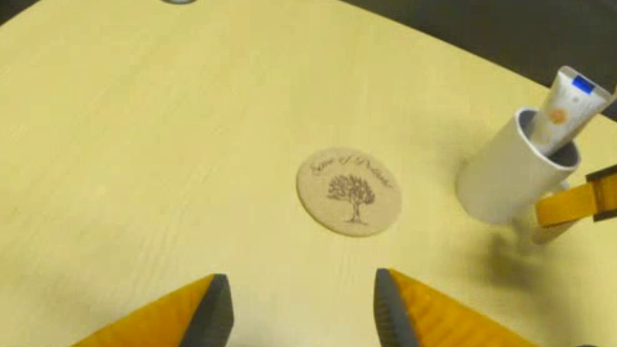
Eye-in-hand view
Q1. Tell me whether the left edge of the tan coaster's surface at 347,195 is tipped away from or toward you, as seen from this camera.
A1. Toward.

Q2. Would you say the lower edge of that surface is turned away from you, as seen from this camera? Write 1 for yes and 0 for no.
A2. 0

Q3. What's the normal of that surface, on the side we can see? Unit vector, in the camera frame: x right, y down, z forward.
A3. (0.32, -0.56, -0.77)

